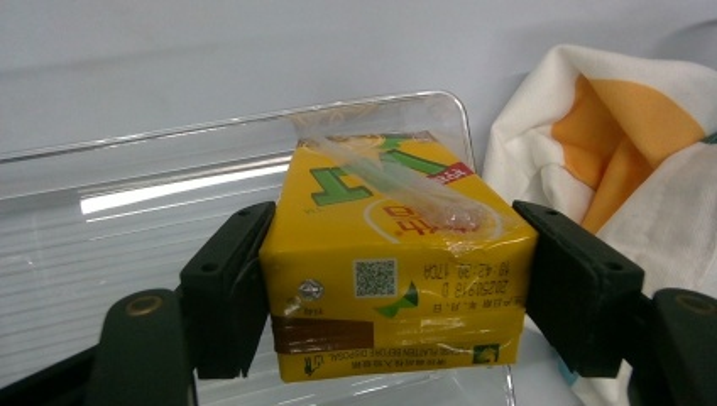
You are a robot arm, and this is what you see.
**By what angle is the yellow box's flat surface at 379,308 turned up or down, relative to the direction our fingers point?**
down by 1 deg

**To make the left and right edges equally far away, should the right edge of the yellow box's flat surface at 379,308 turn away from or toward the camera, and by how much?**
turn it toward the camera by 6 deg

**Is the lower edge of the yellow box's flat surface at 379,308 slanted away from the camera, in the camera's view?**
yes

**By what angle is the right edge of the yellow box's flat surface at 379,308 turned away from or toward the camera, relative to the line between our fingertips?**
away by 2 deg

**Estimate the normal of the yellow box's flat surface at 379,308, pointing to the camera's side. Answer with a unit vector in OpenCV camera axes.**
[0.03, 0.32, -0.95]

